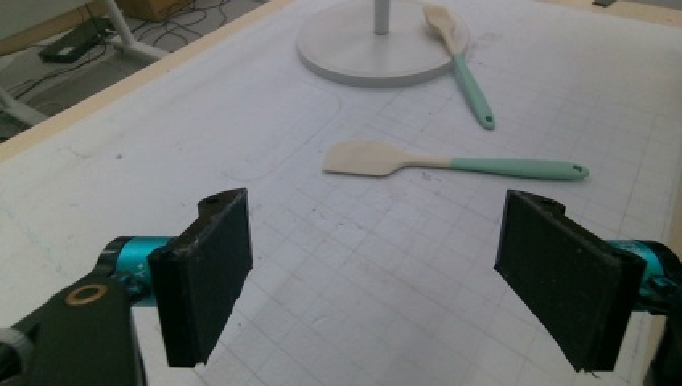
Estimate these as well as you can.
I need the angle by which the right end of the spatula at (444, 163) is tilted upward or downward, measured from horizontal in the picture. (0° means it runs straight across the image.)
down by 4 deg
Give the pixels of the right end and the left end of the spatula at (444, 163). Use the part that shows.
(588, 172) and (324, 155)
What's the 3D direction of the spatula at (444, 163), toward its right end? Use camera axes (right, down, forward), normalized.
(0.97, 0.09, -0.22)
